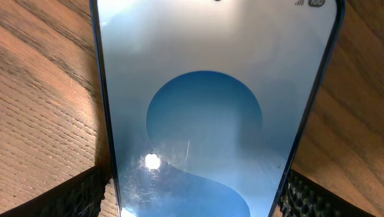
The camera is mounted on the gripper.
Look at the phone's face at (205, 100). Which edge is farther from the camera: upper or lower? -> Lower
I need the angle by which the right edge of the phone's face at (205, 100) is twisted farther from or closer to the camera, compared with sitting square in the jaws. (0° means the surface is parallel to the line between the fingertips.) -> Farther by 1°
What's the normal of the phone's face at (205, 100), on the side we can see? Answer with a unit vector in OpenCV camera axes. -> (0.00, 0.38, -0.93)
